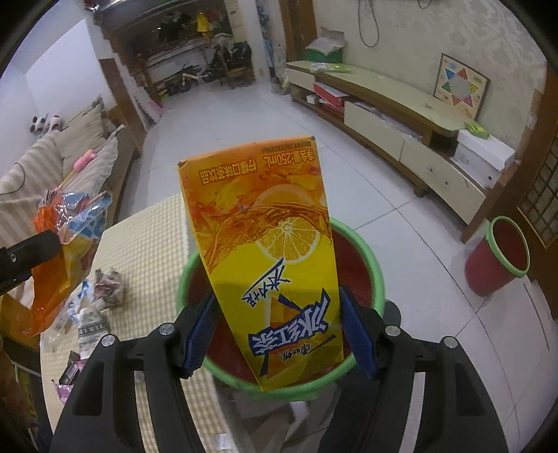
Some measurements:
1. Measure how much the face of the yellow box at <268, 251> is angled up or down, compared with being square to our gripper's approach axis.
4 deg up
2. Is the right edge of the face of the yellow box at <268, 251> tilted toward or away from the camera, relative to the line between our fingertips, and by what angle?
18 deg away from the camera
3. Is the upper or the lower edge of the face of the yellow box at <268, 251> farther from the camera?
The lower edge
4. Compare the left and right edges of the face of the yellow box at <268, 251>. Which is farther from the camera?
The right edge
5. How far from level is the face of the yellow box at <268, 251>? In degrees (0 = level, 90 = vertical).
53 deg
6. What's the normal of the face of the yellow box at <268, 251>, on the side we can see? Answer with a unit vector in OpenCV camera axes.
(0.31, 0.14, -0.94)
